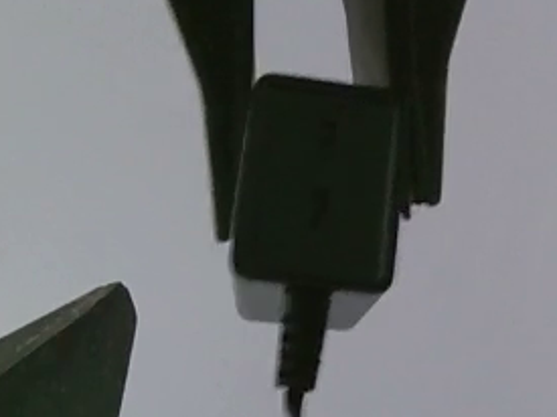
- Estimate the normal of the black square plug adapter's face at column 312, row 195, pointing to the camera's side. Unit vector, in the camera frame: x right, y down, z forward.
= [-0.07, -0.18, -0.98]
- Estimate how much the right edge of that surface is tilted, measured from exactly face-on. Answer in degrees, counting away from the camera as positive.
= -2
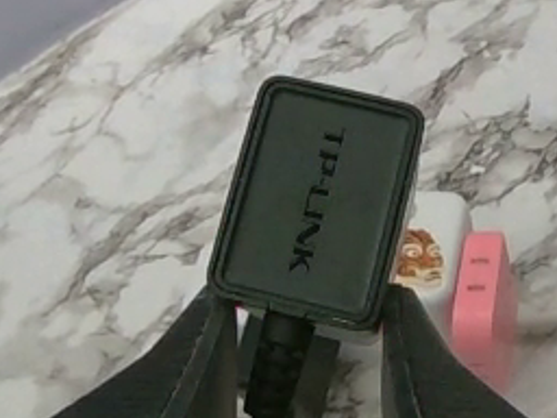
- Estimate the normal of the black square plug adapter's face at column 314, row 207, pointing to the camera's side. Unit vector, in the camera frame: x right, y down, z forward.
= [-0.10, -0.27, -0.96]
